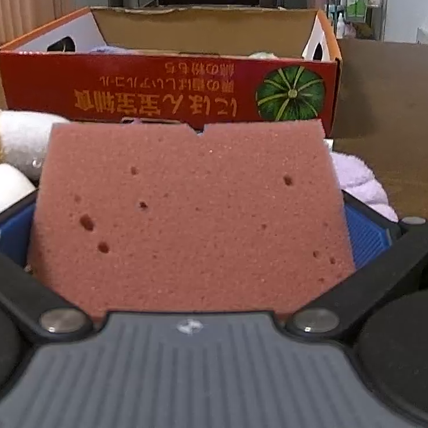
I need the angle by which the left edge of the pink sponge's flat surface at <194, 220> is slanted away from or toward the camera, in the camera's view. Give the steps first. Normal (right, down, forward): [0.11, -0.44, -0.89]
Result: toward the camera by 4 deg
